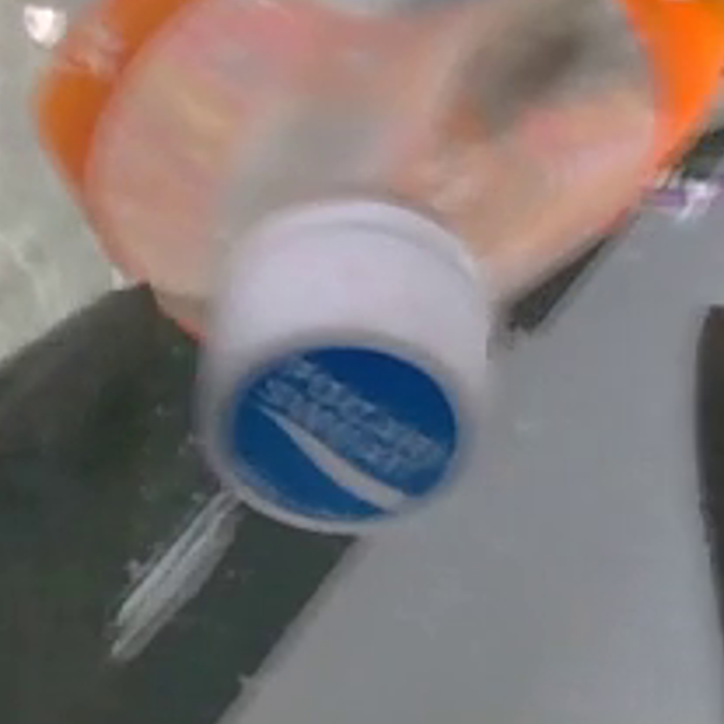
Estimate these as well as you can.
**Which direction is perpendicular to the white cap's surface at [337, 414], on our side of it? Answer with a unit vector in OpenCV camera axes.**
x=0.00, y=0.59, z=-0.81

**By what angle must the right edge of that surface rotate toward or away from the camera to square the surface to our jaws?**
turn it 5 degrees toward the camera

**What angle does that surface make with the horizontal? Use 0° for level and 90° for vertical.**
42 degrees

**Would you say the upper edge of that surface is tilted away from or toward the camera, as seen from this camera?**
toward

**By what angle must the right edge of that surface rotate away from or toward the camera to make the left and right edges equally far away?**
turn it 1 degree away from the camera

